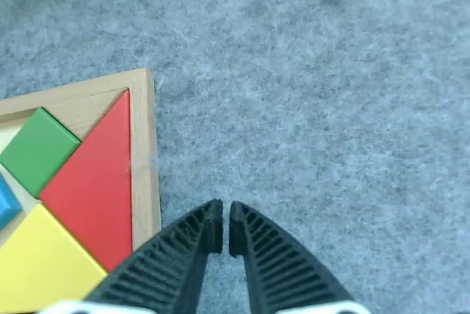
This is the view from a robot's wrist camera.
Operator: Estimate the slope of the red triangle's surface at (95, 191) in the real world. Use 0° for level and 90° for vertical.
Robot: 0°
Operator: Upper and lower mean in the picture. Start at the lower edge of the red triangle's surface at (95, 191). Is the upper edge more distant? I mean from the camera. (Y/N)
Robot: Y
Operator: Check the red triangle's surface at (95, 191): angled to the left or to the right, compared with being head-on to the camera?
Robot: to the left
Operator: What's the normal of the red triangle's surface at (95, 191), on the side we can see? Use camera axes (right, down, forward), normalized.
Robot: [-0.22, -0.23, -0.95]
